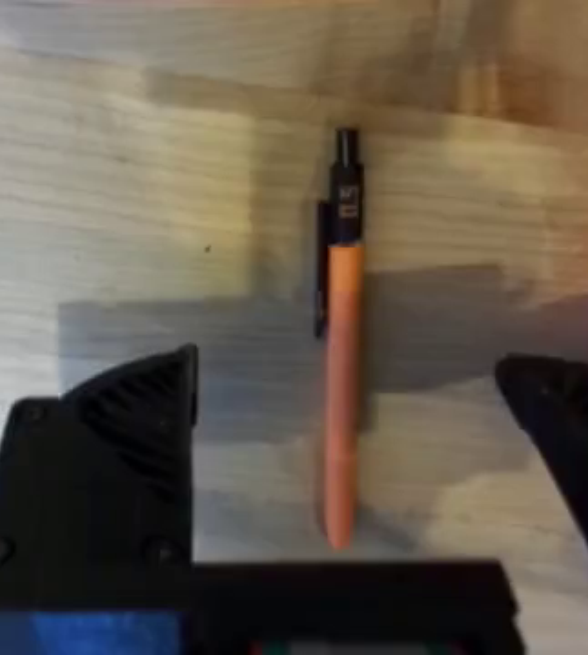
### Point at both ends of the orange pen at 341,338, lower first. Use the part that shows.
340,548 and 342,129

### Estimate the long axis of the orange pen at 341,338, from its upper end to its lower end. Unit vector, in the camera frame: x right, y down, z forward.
[0.02, 0.95, 0.33]

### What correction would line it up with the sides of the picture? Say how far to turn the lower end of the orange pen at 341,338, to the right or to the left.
0°.

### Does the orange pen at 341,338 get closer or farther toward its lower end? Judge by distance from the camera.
Farther.

